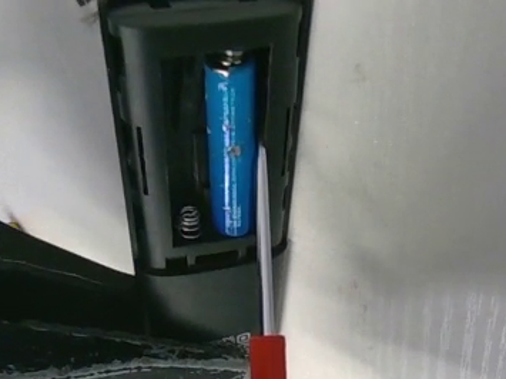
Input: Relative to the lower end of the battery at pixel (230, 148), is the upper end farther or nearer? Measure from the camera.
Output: Nearer
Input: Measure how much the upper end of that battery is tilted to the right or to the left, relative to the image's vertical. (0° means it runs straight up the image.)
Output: 1° to the left
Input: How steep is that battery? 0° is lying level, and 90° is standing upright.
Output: 1°
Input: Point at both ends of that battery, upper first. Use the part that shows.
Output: (228, 51) and (233, 237)
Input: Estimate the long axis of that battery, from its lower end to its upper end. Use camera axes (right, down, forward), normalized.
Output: x=0.01, y=-0.80, z=-0.60
